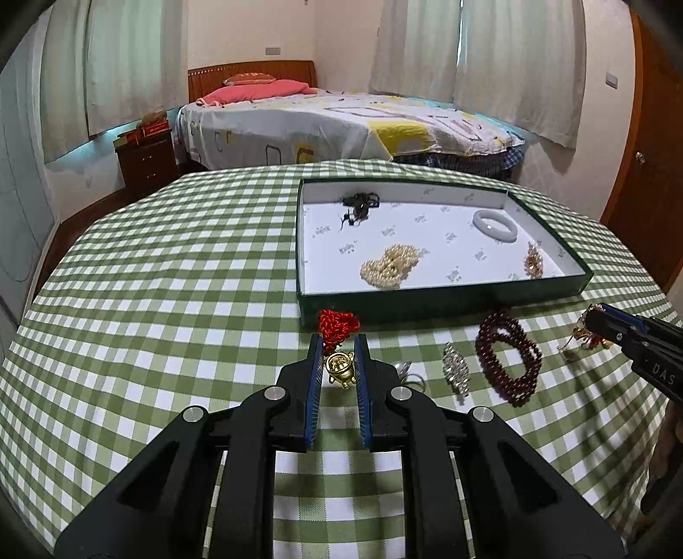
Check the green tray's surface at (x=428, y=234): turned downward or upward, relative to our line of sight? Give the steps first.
Normal (right, down, forward): x=0.04, y=-0.73, z=-0.68
Result: up
